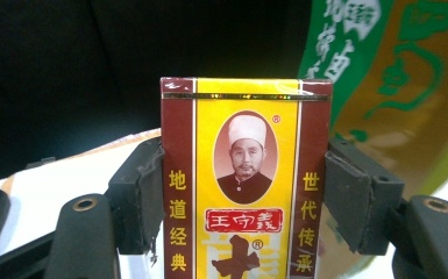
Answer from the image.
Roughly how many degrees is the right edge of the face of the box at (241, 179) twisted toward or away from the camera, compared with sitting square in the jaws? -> Away by 1°.
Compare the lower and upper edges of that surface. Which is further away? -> Lower.
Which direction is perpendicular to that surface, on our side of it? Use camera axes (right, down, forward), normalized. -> [0.04, 0.13, -0.99]
